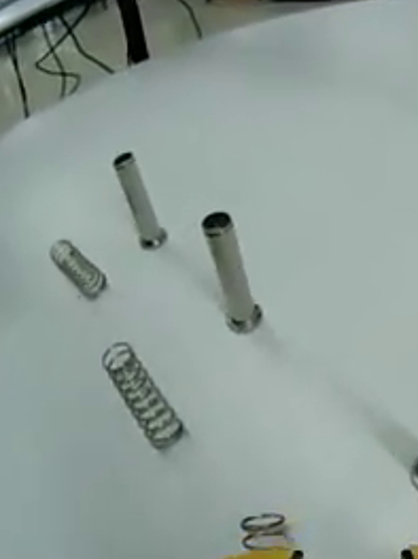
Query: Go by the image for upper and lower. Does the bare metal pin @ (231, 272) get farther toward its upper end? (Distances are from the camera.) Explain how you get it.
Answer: Ends: upper (215, 213); lower (248, 331)
Axis, lower to upper (right, down, forward): (-0.24, -0.70, -0.67)
Result: no
